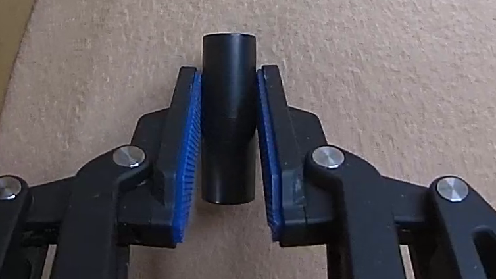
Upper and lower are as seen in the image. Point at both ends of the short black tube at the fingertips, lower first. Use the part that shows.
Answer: <226, 205> and <230, 33>
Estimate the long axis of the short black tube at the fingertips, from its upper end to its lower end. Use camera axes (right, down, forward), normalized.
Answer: [-0.02, 0.99, 0.14]
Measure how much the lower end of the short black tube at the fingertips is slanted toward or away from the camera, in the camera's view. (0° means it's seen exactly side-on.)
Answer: away by 6 degrees
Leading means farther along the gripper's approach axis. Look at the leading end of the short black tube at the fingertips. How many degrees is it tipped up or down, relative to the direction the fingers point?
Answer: up by 60 degrees
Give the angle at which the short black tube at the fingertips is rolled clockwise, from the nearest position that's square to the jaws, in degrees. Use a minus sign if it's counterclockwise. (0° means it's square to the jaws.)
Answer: 1
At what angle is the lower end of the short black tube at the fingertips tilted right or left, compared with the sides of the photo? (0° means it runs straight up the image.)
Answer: left by 1 degree
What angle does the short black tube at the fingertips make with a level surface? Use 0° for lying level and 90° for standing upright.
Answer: 5 degrees
